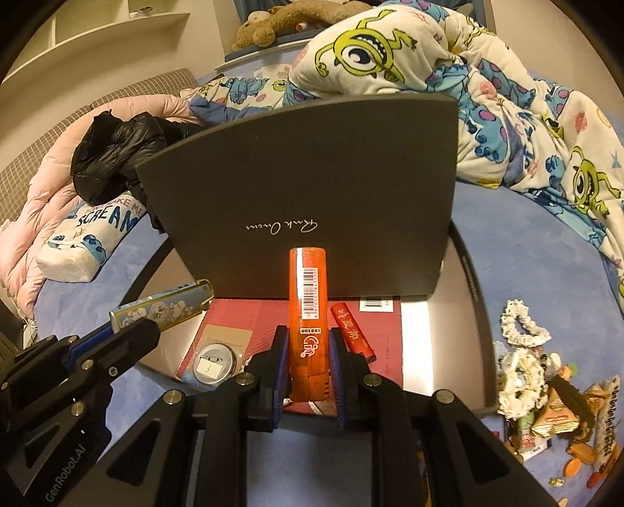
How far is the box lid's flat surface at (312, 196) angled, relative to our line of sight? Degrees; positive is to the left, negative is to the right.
10
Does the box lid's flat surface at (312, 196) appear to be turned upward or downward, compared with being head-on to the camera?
Downward.
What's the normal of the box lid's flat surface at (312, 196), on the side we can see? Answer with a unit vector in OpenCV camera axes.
x=-0.15, y=0.66, z=-0.74
